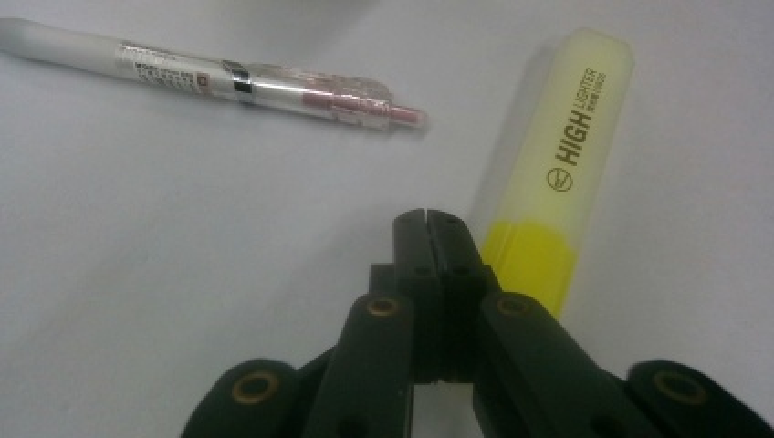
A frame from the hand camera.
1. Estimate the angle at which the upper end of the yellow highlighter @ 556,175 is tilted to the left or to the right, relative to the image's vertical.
To the right by 18°
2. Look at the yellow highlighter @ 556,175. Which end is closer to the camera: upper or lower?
The lower end
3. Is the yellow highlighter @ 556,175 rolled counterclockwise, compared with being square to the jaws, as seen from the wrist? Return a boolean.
False
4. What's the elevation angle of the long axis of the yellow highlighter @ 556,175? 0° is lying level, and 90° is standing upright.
4°
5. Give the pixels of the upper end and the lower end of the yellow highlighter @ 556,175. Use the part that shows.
601,31 and 515,301
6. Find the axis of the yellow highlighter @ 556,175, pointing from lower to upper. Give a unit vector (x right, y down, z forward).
x=0.39, y=-0.87, z=0.29
